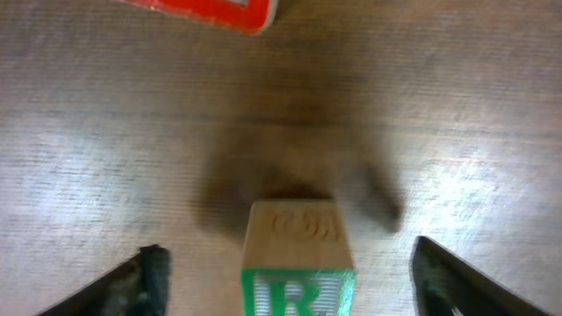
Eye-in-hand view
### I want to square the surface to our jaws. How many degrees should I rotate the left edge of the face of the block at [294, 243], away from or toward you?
0 deg

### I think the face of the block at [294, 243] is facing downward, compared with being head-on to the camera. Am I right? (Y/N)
N

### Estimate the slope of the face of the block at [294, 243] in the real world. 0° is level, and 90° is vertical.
87 deg

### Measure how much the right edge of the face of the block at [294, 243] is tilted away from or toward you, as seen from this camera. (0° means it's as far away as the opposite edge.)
away by 2 deg

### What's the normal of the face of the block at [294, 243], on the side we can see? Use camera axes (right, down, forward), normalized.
(0.00, -0.87, -0.49)

